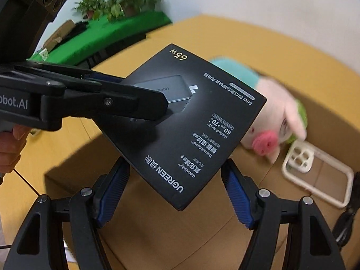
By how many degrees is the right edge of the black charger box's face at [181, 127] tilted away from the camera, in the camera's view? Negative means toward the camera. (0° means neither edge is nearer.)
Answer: -3
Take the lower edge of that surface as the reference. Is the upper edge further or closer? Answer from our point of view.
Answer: Further
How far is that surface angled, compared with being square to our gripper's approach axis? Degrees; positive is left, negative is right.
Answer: 7
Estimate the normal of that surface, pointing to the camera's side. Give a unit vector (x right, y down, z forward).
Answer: x=-0.06, y=-0.35, z=-0.94
